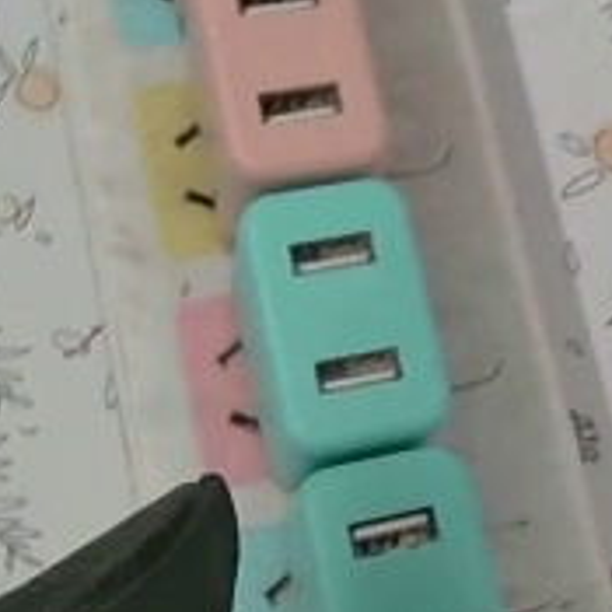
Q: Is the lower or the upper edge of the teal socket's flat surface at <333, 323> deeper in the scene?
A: Upper
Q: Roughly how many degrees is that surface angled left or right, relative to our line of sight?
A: 3° right
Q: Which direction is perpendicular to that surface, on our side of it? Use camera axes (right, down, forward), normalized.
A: [0.04, -0.23, -0.97]
